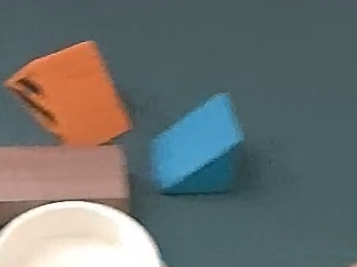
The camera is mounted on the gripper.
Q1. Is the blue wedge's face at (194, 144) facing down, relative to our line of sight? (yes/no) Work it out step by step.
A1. Normal (right, down, forward): [-0.60, -0.52, -0.60]
Result: No.

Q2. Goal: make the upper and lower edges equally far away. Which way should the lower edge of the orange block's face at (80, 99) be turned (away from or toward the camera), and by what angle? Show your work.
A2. Normal (right, down, forward): [0.51, -0.07, -0.86]
Result: Turn it 8° away from the camera.

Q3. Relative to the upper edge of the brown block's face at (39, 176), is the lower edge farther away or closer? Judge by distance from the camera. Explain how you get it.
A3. Normal (right, down, forward): [0.13, -0.74, -0.66]
Result: Closer.

